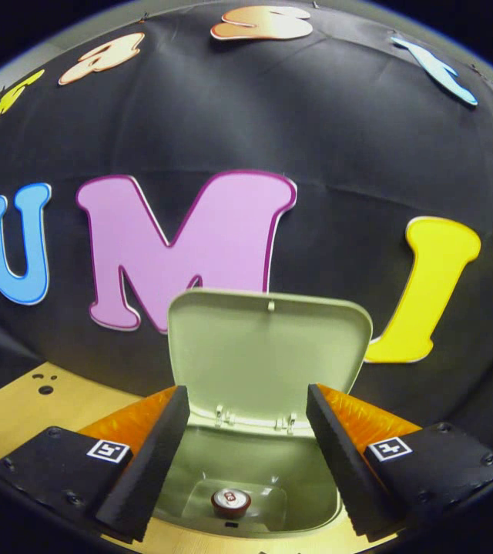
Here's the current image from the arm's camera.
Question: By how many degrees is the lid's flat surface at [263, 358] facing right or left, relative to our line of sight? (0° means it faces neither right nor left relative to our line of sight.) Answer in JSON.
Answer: {"direction": "left", "degrees": 6}

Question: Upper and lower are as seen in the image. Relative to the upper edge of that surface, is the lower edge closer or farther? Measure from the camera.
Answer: farther

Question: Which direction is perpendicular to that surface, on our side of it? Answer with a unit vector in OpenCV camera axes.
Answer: x=-0.14, y=0.24, z=-0.96

